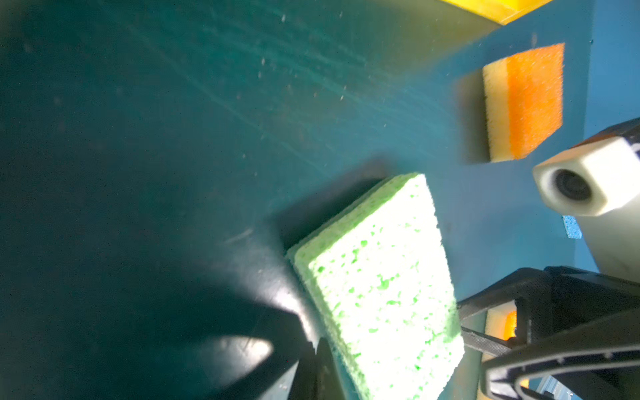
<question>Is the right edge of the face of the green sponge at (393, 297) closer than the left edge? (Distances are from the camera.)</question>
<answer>no</answer>
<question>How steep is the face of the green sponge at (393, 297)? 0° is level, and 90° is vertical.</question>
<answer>5 degrees</answer>
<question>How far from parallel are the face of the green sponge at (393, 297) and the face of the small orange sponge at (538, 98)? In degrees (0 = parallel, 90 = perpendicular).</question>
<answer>2 degrees</answer>
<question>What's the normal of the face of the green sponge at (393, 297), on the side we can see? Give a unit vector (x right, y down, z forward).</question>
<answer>(0.50, -0.02, -0.87)</answer>
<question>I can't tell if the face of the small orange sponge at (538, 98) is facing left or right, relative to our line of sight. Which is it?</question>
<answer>right</answer>
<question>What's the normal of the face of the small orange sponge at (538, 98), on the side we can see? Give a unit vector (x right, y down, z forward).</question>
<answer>(0.52, 0.00, -0.86)</answer>
